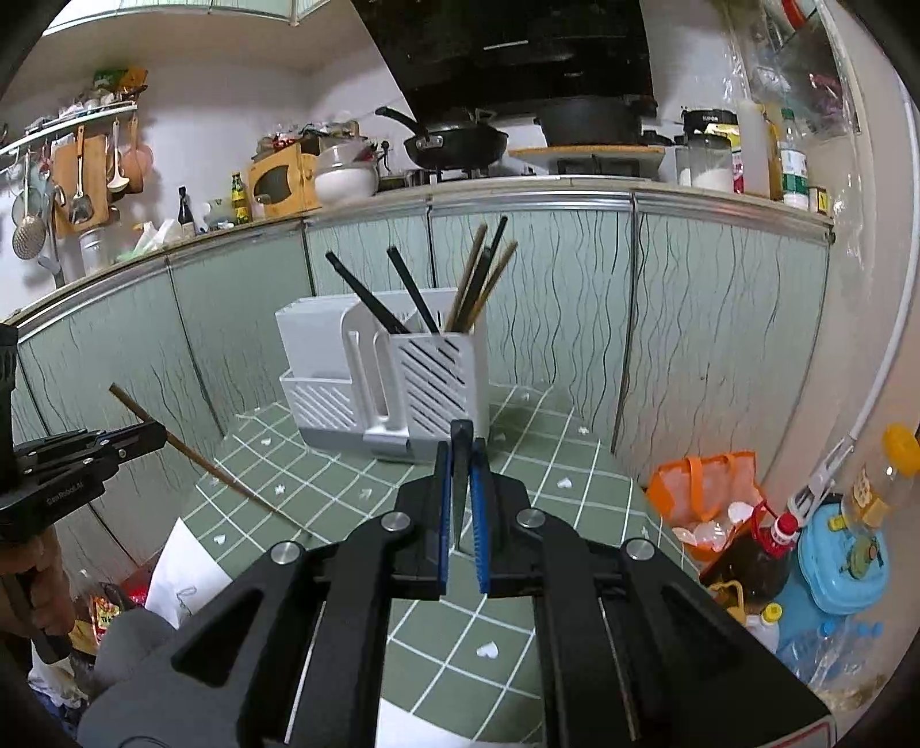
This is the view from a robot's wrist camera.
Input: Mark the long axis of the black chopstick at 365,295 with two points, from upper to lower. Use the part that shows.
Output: 325,253 and 404,337
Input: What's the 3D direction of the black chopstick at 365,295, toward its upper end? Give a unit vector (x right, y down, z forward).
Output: [-0.64, -0.69, -0.34]
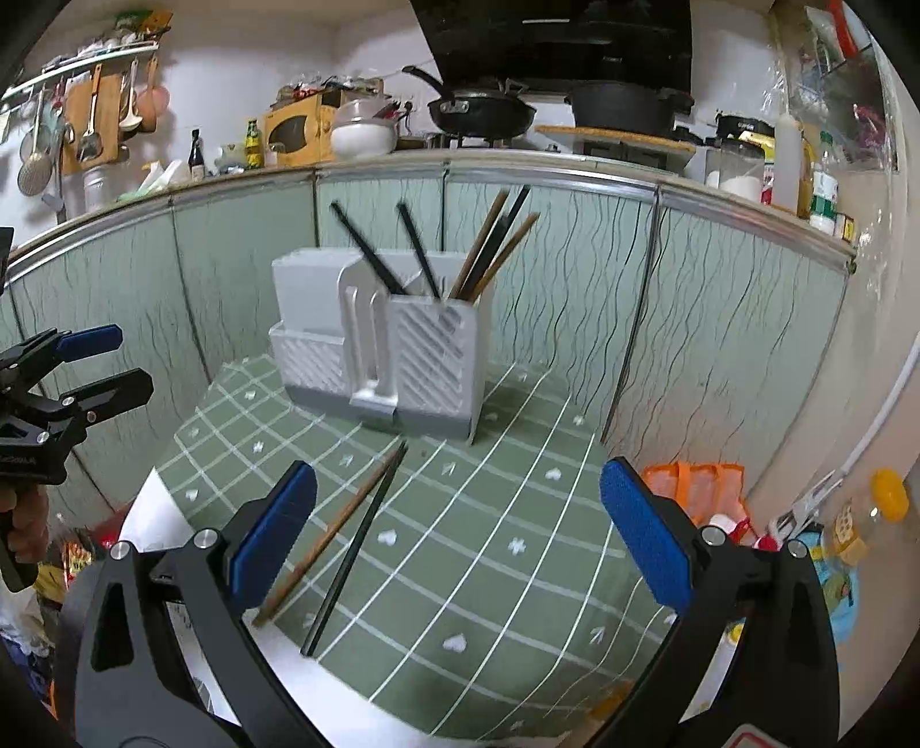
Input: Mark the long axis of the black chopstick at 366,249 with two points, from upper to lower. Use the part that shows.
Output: 331,202 and 402,297
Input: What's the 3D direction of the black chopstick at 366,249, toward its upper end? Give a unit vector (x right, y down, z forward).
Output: [-0.55, -0.73, -0.41]
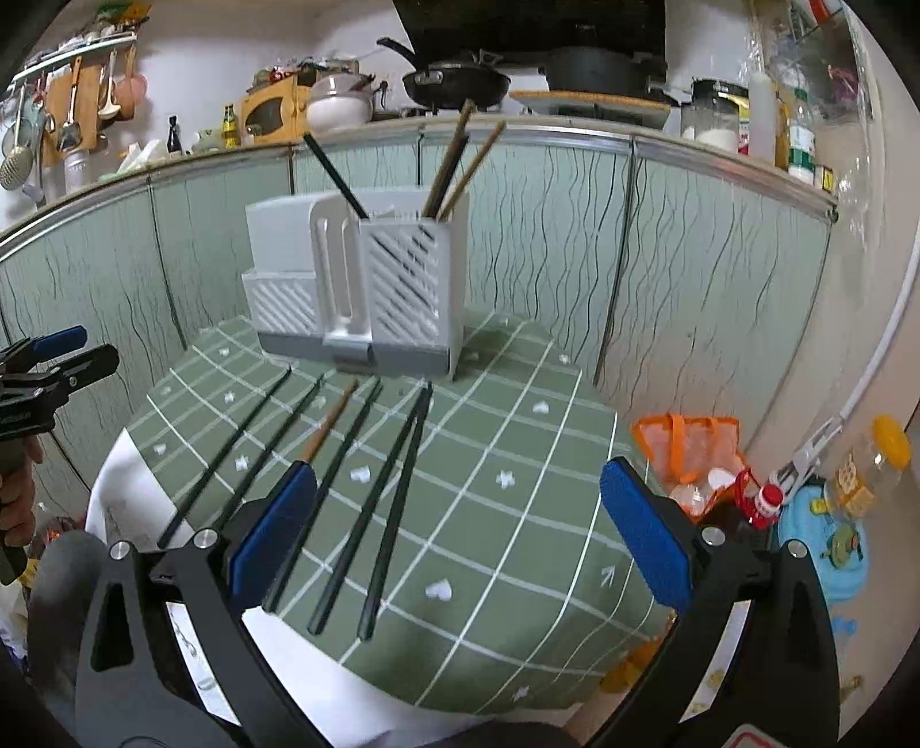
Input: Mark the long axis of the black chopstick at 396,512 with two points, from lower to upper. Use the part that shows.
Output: 362,640 and 432,382
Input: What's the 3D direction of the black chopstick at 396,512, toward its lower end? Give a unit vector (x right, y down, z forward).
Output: [-0.10, 0.57, -0.82]
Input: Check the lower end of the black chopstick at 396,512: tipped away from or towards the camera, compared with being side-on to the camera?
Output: Towards.
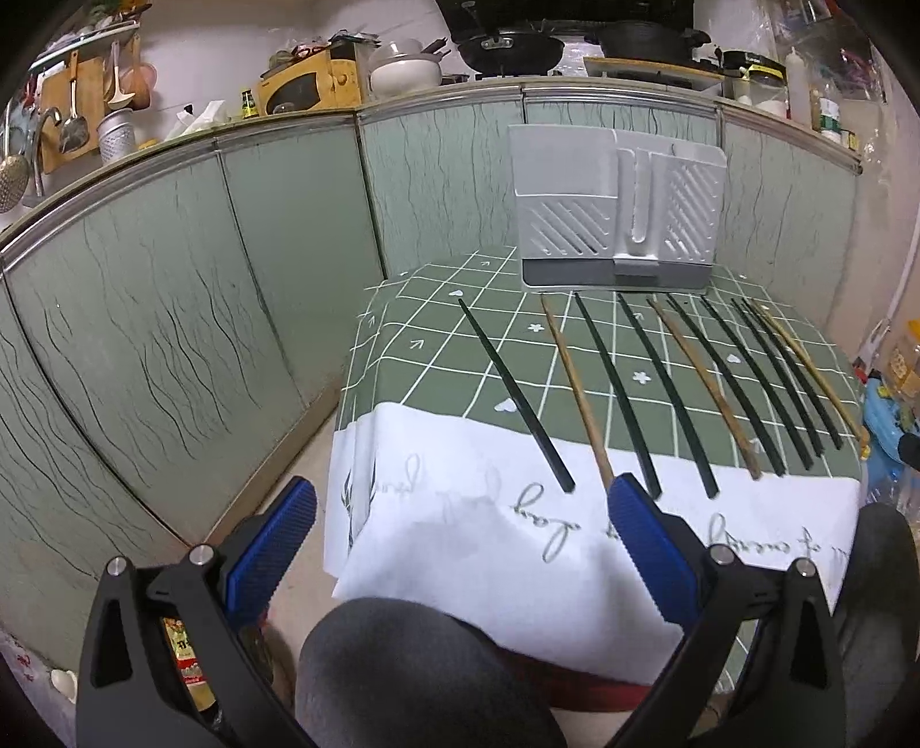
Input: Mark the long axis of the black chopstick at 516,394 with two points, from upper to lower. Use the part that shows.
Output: 459,298 and 571,491
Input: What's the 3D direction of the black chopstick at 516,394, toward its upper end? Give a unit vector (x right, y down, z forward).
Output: [-0.25, -0.58, 0.77]
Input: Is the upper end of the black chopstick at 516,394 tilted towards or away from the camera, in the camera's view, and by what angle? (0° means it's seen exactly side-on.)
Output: Away by 49 deg.
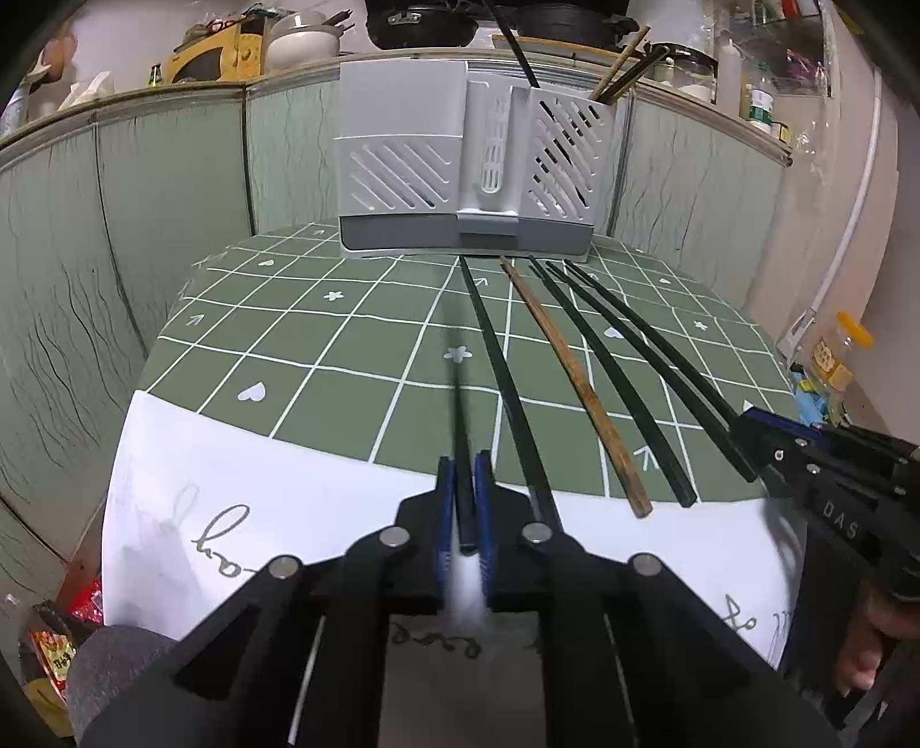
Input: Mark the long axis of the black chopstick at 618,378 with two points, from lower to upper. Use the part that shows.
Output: 691,505 and 530,258
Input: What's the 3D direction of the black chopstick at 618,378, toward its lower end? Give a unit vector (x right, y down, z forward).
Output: [0.15, 0.65, -0.74]
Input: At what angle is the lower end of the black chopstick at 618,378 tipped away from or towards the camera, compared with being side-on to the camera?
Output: Towards by 45 deg.
